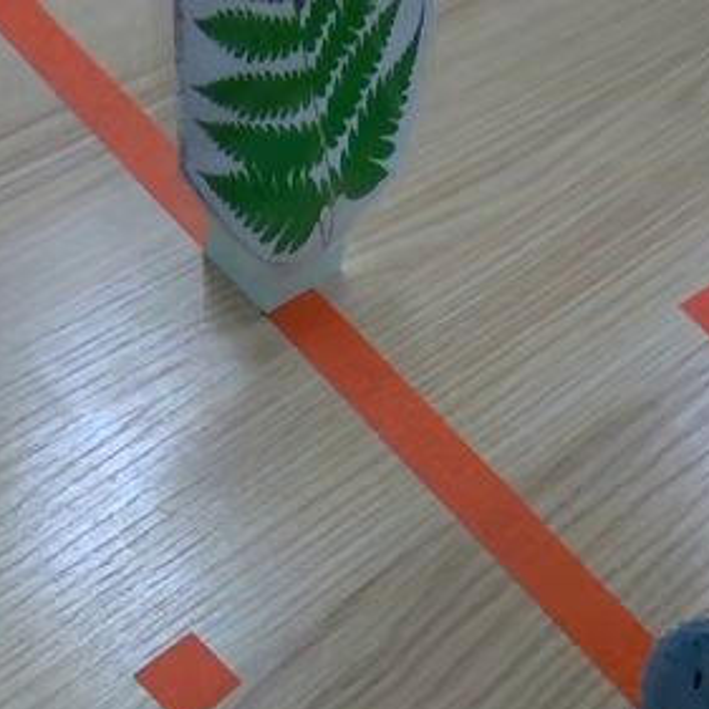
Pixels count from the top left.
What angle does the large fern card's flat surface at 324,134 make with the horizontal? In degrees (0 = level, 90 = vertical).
74 deg
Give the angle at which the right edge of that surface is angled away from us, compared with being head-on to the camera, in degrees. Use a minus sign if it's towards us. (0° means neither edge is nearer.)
46
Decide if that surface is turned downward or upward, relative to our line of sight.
down
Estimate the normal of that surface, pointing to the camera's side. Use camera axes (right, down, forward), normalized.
[0.69, 0.46, -0.56]
